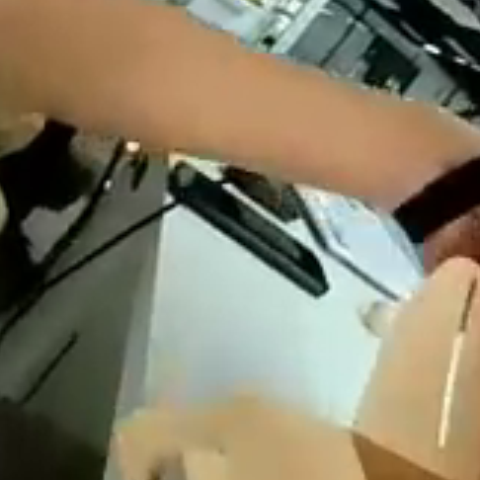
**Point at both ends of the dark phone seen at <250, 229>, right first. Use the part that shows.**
<329, 285> and <171, 173>

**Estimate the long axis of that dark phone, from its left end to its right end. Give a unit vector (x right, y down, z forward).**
(0.80, 0.56, 0.21)

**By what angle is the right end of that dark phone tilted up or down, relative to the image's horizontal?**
35° down

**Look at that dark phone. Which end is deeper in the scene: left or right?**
right

